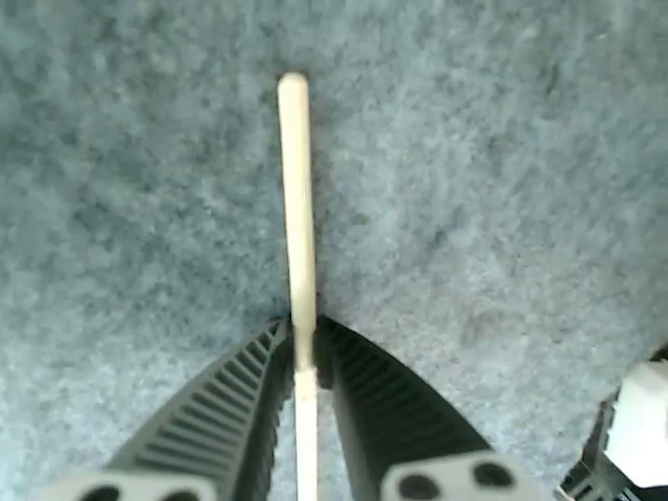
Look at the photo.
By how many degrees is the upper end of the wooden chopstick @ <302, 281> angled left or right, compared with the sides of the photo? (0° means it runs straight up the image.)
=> 2° left
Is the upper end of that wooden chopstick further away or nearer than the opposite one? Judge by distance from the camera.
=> nearer
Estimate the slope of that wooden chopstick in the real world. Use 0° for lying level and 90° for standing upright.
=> 6°
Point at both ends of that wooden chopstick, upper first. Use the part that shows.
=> <294, 73> and <310, 500>
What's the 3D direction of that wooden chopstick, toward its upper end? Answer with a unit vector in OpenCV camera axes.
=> (-0.01, -0.92, -0.40)
